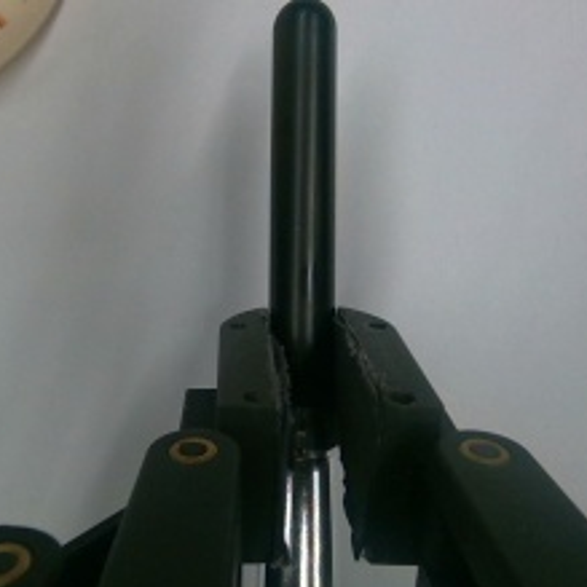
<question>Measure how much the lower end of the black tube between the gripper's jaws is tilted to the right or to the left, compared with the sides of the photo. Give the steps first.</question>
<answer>Ends: lower (304,405); upper (307,0)
Result: 0 degrees</answer>
